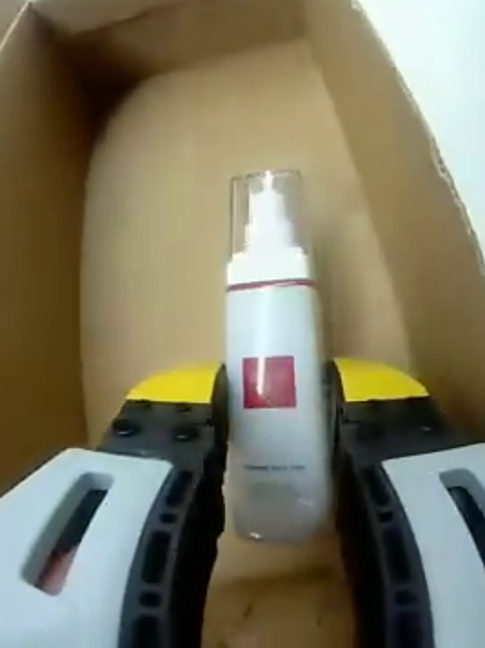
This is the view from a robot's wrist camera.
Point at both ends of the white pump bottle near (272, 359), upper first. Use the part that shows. (265, 171) and (279, 542)
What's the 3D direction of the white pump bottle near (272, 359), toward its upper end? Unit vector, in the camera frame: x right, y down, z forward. x=-0.01, y=-0.97, z=0.22
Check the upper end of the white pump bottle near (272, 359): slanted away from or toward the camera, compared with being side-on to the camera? Away.
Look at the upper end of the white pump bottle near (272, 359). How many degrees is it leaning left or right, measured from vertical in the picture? Left by 2°.
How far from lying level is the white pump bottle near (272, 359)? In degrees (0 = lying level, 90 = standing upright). 3°.
